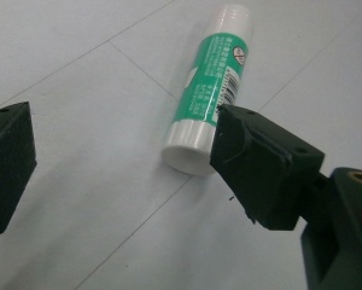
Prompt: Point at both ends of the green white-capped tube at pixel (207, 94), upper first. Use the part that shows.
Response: (239, 5) and (180, 170)

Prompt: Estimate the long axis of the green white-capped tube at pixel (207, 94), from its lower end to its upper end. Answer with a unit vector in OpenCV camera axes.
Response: (0.30, -0.82, 0.48)

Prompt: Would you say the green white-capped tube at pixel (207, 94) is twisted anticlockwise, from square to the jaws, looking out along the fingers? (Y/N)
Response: N

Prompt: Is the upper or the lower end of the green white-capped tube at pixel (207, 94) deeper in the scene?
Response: Upper

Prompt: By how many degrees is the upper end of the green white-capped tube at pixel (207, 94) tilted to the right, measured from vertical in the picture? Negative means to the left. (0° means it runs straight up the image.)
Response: 20

